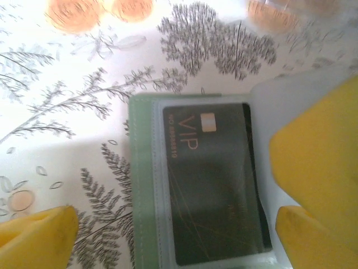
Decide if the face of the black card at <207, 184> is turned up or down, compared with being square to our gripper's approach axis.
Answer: Up.
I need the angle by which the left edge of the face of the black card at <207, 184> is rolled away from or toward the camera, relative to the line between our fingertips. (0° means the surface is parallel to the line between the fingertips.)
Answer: Toward the camera by 7°.
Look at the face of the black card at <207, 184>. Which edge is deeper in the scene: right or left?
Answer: The right edge.
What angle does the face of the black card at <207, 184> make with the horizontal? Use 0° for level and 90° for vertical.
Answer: 3°.
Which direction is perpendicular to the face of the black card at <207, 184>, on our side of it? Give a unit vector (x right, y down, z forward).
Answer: (0.11, -0.22, -0.97)
